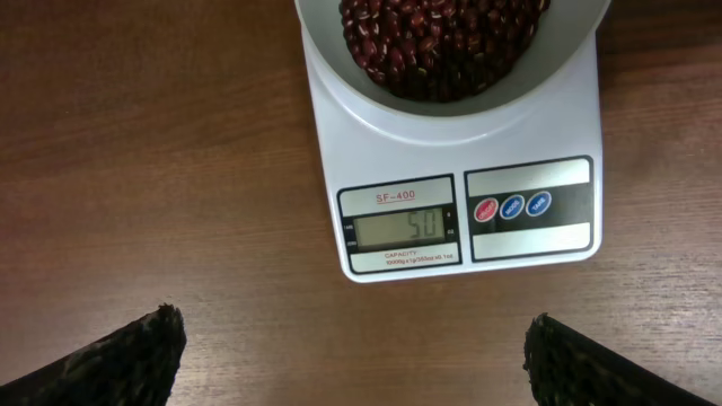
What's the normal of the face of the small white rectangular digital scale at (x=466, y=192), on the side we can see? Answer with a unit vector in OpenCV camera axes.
[-0.11, 0.25, -0.96]

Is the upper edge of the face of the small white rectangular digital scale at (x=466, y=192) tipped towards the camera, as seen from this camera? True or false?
true

